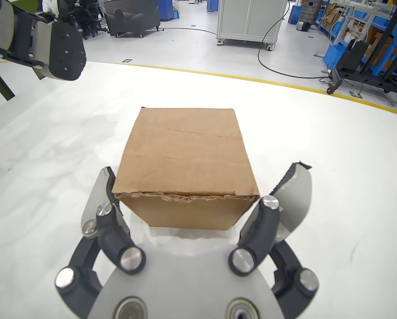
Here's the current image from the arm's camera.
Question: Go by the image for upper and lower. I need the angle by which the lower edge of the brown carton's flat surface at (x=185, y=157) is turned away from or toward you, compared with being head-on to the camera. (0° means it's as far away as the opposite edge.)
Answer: toward me by 36°

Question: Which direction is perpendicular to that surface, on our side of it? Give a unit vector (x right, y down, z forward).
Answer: x=0.01, y=-0.57, z=-0.82

